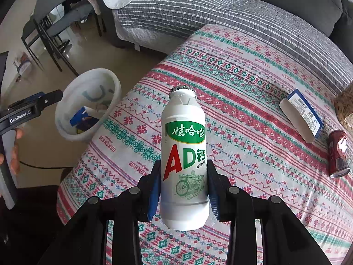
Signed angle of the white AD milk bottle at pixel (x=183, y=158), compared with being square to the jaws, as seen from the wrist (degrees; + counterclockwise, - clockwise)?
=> 1
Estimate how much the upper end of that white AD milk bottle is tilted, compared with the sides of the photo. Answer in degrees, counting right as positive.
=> -1
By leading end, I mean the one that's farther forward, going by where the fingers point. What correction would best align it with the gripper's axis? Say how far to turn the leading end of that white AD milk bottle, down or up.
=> Turn it 58° down
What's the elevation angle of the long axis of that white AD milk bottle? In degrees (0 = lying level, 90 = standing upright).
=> 7°
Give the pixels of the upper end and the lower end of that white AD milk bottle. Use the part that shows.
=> (x=182, y=85) and (x=184, y=230)
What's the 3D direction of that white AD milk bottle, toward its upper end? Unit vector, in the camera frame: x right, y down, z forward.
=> [0.00, -0.96, 0.26]
